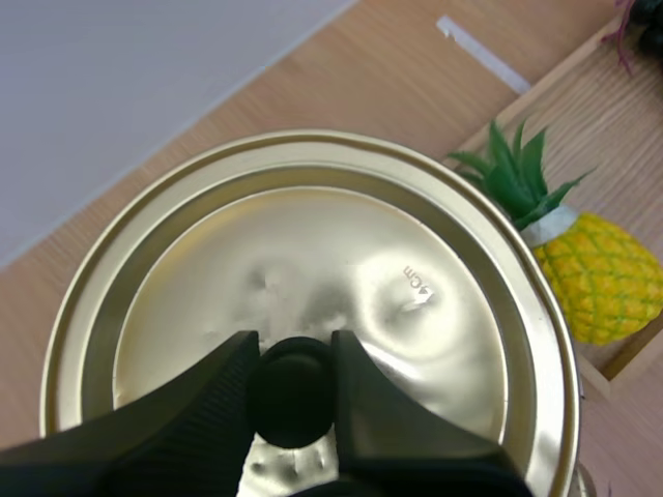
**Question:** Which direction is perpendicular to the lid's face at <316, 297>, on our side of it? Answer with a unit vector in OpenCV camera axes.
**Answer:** (-0.11, -0.09, -0.99)

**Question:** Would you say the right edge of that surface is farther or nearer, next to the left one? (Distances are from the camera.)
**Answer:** nearer

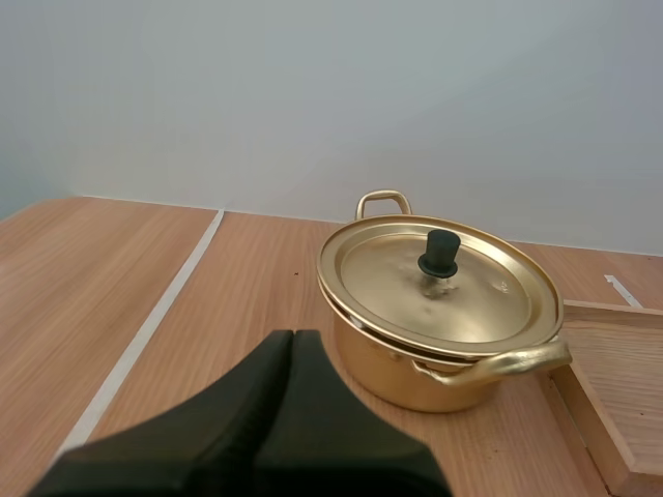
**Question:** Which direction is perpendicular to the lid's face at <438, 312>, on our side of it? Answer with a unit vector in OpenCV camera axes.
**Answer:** (0.10, -0.86, -0.49)

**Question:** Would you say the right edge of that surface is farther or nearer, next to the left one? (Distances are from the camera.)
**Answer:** farther

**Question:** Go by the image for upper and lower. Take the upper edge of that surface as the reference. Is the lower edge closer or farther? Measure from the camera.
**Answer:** closer

